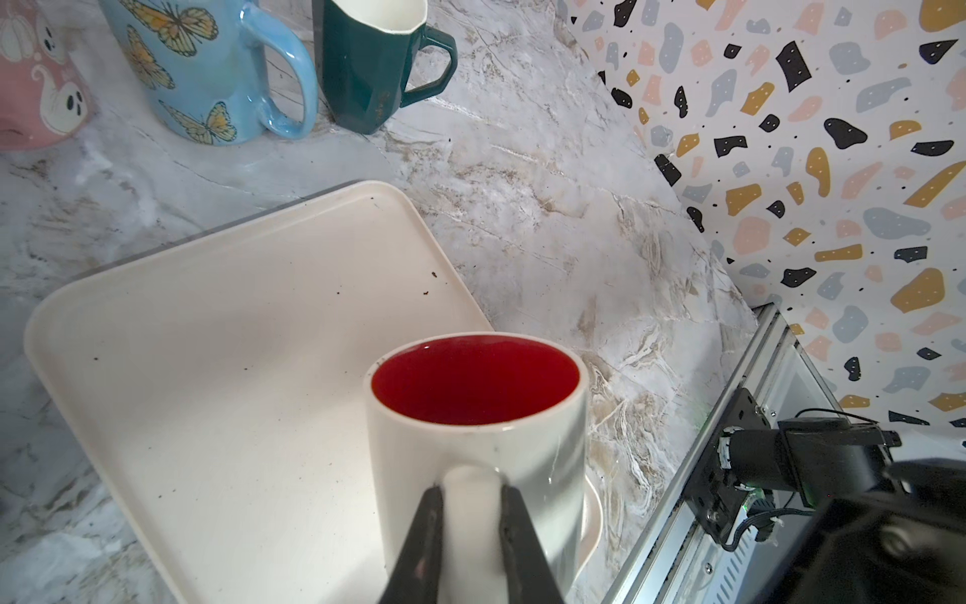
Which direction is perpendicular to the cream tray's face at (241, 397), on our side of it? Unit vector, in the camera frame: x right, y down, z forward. x=0.43, y=-0.33, z=-0.84
